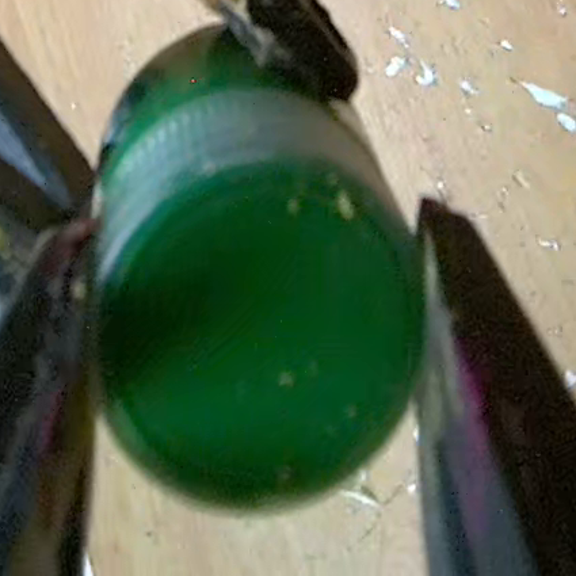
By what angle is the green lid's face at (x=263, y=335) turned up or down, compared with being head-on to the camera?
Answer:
33° down
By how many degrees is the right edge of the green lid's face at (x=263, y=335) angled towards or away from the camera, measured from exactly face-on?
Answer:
3° away
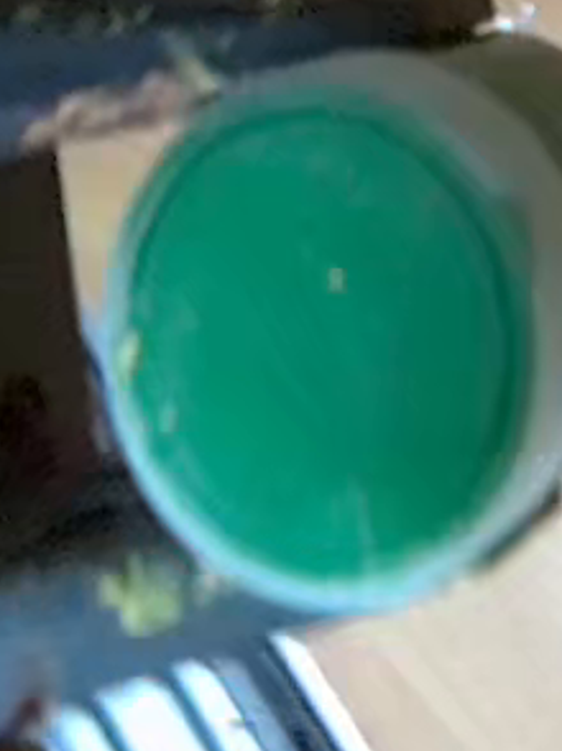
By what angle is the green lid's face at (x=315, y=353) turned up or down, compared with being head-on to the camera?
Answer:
12° down
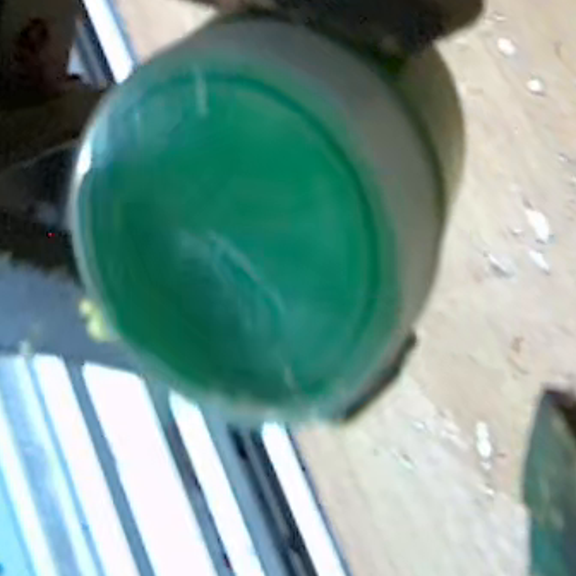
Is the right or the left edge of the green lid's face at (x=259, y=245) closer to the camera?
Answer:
Right
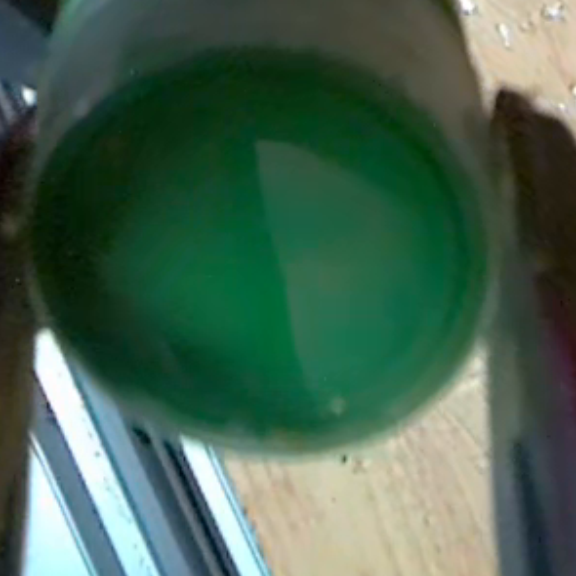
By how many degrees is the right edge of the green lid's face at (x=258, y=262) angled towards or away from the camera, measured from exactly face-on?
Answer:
2° towards
